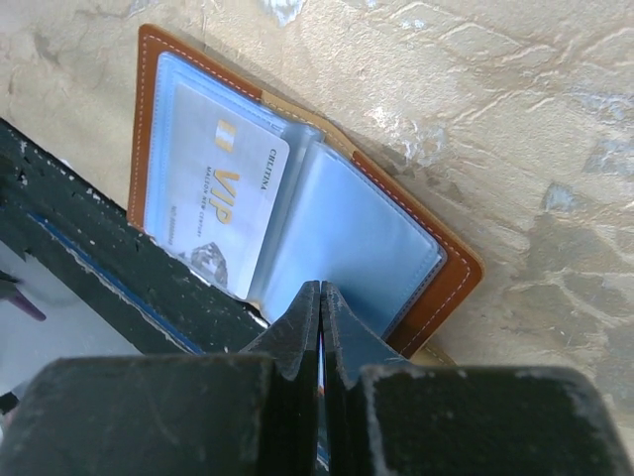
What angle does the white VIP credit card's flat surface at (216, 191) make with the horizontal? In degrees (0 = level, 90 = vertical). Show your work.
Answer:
Normal (right, down, forward): (-0.48, 0.40, -0.78)
Up: (-0.52, 0.37, -0.77)
Result: 3°.
